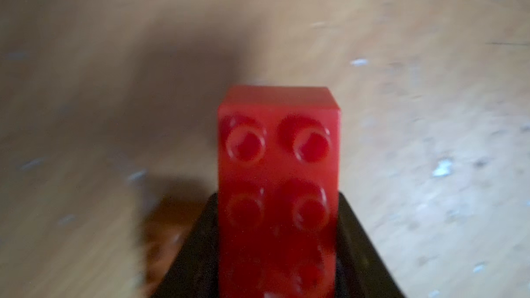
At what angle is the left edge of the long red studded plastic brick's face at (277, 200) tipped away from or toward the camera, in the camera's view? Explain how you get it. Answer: Normal (right, down, forward): x=-0.08, y=0.33, z=-0.94
Result: 3° away
